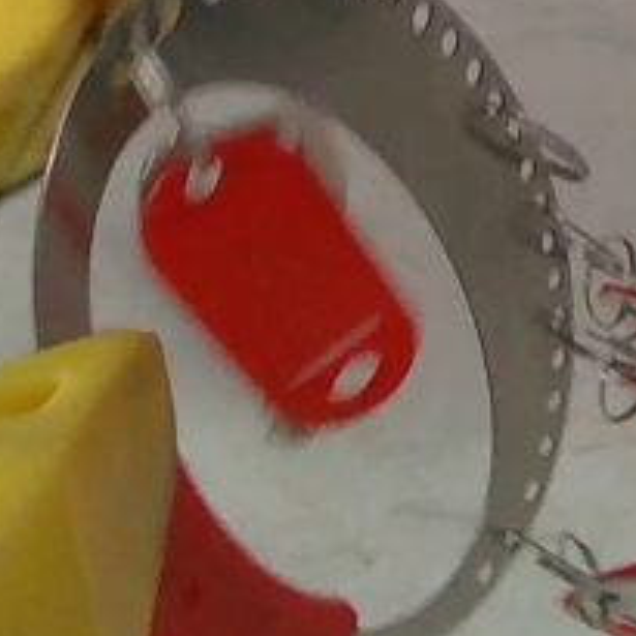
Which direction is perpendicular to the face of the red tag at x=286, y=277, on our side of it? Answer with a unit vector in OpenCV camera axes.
[0.29, 0.42, -0.86]

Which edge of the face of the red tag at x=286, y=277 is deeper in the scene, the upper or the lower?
Lower.

